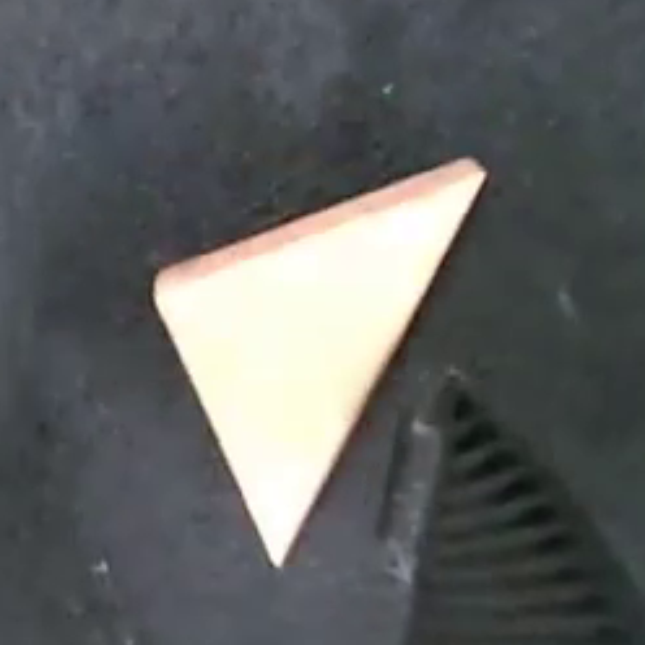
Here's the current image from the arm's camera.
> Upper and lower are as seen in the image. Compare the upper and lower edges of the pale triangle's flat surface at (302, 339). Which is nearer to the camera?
upper
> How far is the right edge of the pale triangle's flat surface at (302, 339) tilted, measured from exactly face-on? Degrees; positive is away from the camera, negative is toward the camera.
8
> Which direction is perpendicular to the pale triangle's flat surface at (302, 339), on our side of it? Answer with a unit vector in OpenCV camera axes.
x=0.14, y=0.37, z=-0.92
